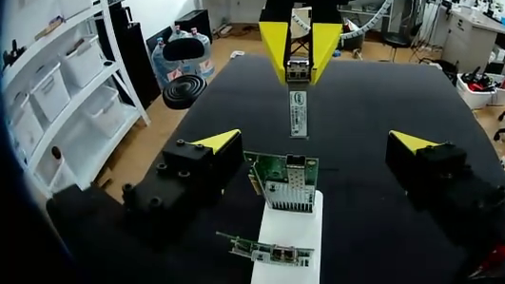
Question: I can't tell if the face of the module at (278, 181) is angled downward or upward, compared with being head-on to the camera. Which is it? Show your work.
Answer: Normal (right, down, forward): x=-0.31, y=0.73, z=-0.61
Result: Downward

